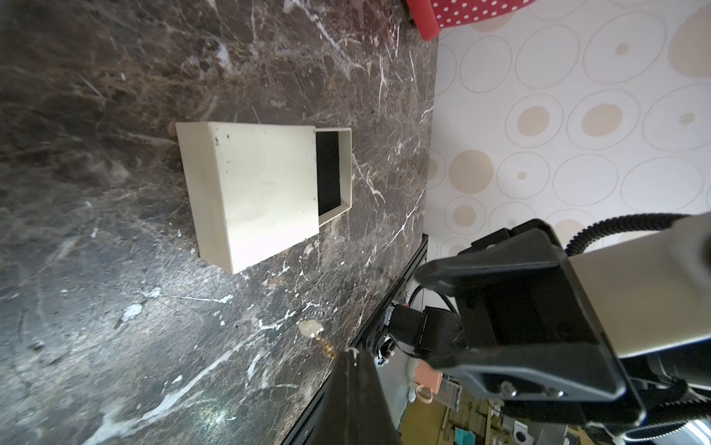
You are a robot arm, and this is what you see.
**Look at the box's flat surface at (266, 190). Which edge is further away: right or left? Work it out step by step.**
Normal (right, down, forward): [0.86, 0.17, -0.49]
Result: the right edge

